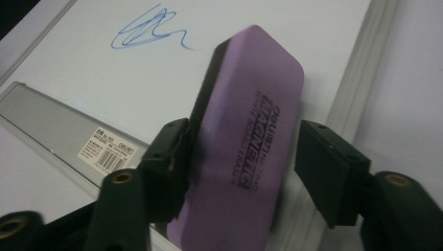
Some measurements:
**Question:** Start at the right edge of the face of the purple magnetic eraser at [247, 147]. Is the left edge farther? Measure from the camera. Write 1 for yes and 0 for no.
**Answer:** 0

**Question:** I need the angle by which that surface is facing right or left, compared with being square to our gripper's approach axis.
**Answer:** right by 36 degrees

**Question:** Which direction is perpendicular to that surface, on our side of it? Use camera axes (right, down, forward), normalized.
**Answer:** [0.56, -0.05, -0.82]

